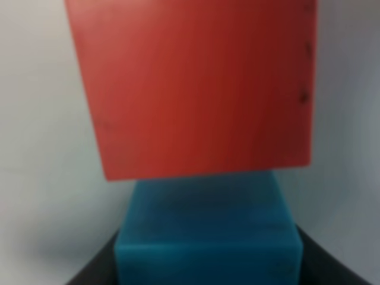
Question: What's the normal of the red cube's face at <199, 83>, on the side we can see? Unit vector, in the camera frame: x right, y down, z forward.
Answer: x=-0.01, y=0.37, z=-0.93

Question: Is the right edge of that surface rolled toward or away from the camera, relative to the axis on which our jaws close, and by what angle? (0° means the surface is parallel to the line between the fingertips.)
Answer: 2° toward

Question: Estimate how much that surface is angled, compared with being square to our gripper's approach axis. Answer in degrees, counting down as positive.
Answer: -1

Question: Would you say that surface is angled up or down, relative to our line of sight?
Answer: Down

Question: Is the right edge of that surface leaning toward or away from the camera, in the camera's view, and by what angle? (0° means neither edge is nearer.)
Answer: 1° away

